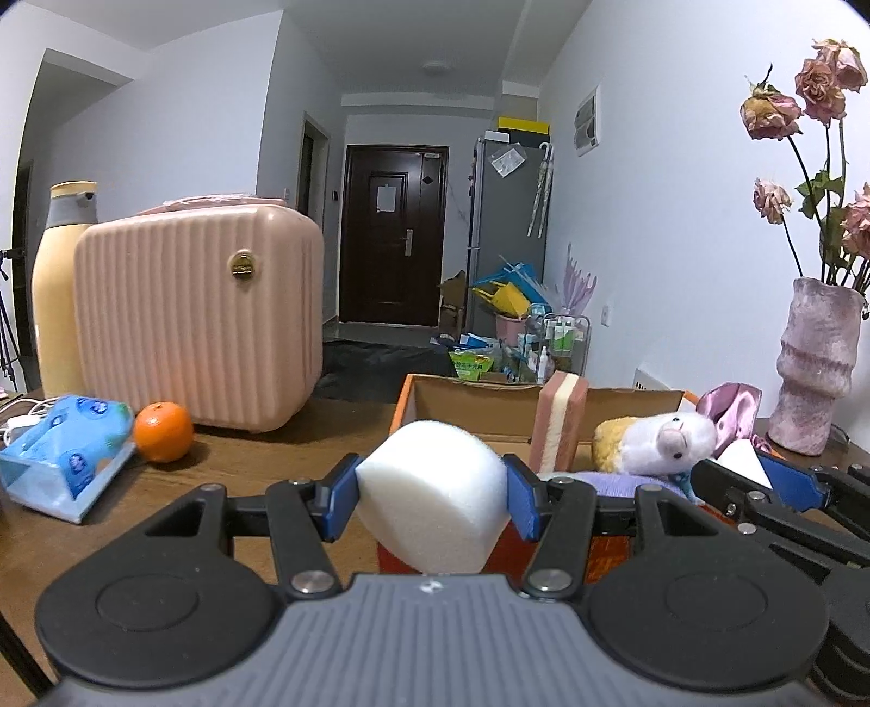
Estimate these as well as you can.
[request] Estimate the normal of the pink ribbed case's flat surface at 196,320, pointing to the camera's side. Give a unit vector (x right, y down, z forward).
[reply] x=0.03, y=0.26, z=-0.97
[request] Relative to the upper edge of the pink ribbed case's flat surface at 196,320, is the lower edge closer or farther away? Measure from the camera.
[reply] farther away
